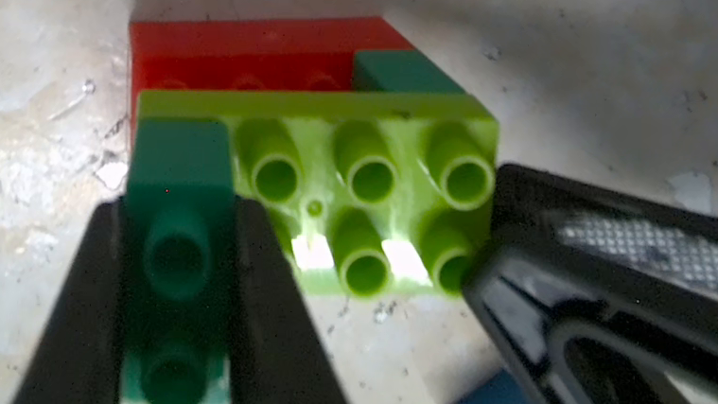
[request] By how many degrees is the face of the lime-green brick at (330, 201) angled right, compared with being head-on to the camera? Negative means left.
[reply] 15
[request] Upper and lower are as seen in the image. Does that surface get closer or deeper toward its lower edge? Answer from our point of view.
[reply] deeper
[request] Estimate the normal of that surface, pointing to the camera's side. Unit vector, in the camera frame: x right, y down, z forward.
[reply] [0.26, 0.52, -0.81]
